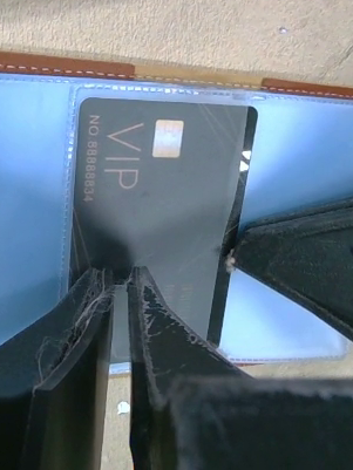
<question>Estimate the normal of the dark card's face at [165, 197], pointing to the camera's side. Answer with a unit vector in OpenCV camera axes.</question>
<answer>x=0.37, y=0.31, z=-0.87</answer>
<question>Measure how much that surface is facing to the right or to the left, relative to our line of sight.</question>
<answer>21° right.</answer>
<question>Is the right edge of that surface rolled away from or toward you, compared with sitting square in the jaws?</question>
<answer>Away.</answer>
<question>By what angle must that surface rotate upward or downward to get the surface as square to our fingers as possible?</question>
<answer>Turn it 33° down.</answer>
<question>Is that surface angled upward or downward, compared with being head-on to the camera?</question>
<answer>Down.</answer>
